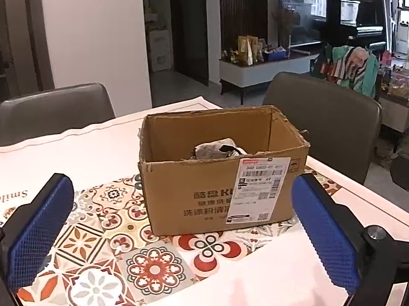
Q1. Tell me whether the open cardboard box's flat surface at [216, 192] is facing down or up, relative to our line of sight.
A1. down

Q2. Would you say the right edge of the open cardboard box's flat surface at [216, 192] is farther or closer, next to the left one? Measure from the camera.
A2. farther

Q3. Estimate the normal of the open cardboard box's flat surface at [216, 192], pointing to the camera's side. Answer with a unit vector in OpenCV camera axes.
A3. [0.13, 0.55, -0.82]

